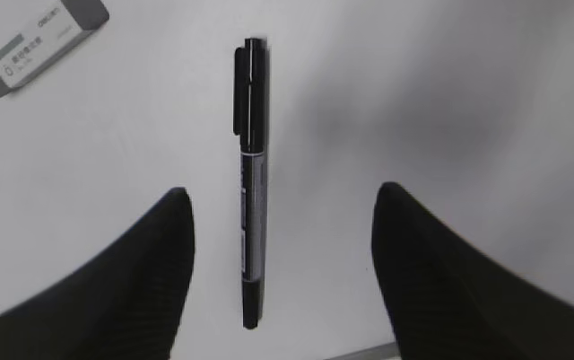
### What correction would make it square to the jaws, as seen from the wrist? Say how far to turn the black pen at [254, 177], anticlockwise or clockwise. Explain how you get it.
Ends: upper [254, 38]; lower [253, 328]
Axis, lower to upper (right, down, forward): [0.02, -0.94, -0.34]
Fingers: [-0.02, -0.52, 0.85]
Result: Turn it 1° anticlockwise.

